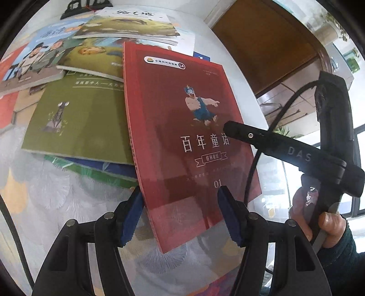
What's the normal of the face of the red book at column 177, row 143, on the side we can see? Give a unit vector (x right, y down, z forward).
(0.50, -0.22, -0.84)
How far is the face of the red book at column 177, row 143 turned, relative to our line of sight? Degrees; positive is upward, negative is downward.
16
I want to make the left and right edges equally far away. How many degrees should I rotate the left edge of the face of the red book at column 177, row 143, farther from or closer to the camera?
turn it farther from the camera by 29 degrees
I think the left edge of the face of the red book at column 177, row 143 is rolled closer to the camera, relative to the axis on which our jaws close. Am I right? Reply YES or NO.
YES
